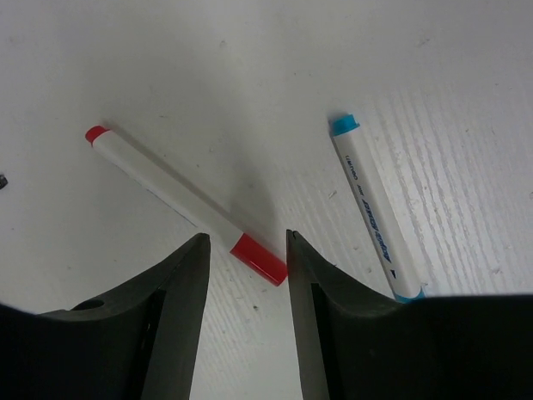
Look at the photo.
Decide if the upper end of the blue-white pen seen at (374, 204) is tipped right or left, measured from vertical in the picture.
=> Left
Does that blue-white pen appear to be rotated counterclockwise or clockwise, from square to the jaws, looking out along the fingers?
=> Counterclockwise
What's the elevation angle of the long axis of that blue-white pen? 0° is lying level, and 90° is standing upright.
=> 2 degrees
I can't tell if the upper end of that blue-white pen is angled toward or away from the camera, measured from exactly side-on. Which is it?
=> Toward the camera
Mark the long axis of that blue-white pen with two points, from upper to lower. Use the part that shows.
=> (338, 113) and (411, 301)
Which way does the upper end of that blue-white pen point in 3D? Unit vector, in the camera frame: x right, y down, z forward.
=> [-0.40, -0.90, -0.18]
